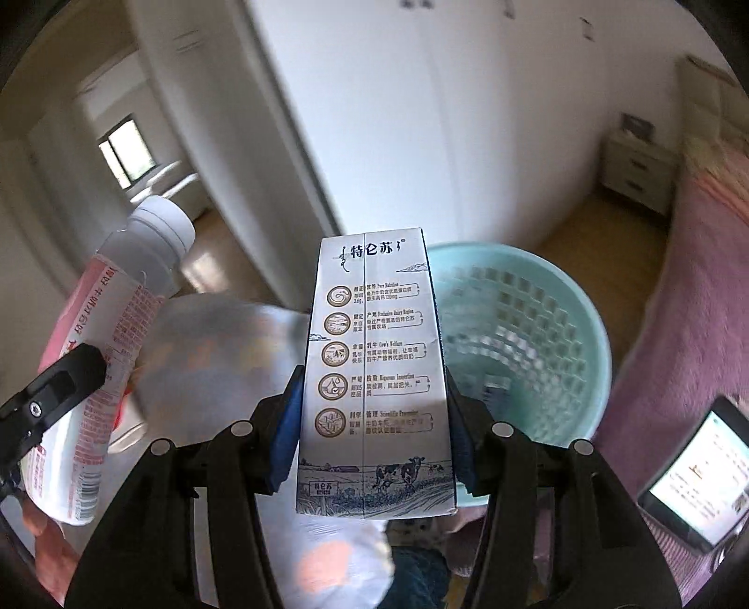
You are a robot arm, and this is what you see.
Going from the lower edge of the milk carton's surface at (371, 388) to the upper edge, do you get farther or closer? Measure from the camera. Farther
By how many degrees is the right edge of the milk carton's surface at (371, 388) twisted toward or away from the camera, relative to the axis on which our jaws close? 5 deg toward
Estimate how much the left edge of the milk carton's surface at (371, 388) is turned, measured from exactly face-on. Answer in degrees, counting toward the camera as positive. -6
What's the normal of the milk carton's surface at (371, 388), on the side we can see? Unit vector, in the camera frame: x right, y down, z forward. [-0.09, -0.57, -0.82]
